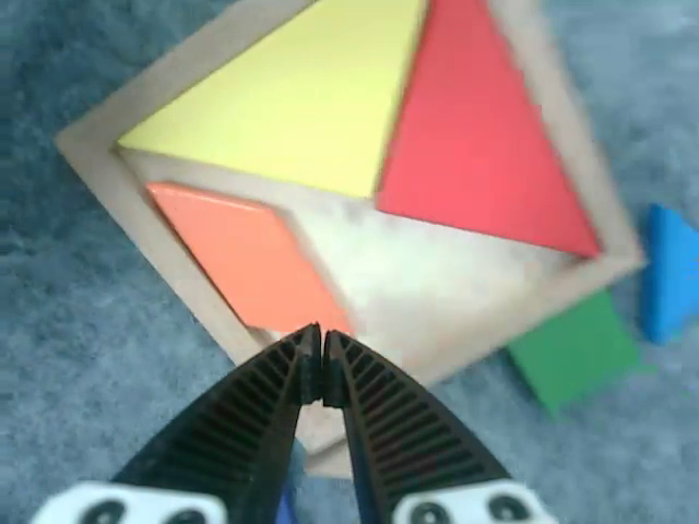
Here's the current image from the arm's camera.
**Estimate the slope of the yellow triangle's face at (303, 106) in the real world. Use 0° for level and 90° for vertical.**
1°.

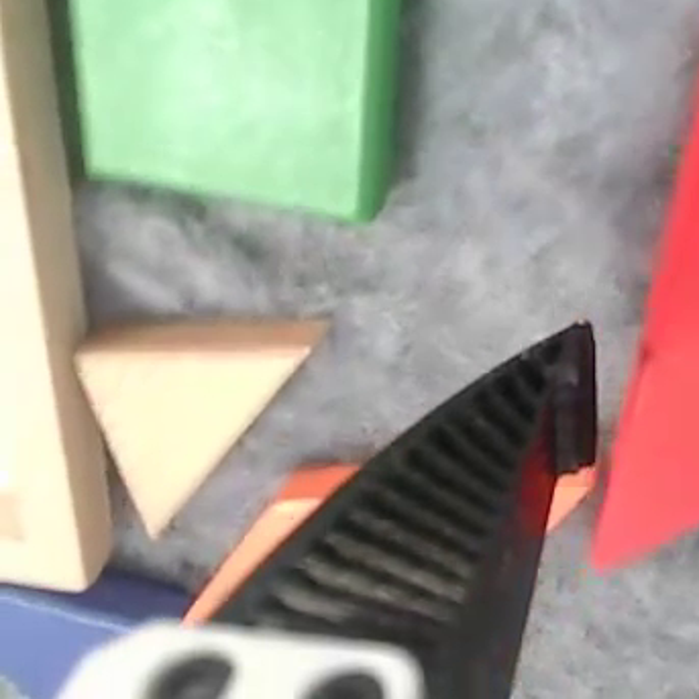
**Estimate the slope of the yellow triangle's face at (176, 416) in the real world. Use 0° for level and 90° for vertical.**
5°.

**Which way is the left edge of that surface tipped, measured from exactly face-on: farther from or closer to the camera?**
Farther.

